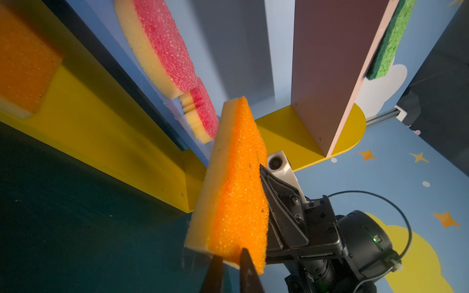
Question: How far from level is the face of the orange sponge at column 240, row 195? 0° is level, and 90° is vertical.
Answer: 23 degrees

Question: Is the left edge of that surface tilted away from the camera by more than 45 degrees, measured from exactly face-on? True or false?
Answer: false

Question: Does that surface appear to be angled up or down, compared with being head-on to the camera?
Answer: up

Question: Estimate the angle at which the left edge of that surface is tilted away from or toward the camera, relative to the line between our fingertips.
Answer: 59 degrees toward

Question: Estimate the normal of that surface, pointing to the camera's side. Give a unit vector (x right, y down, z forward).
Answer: x=0.87, y=-0.21, z=-0.44

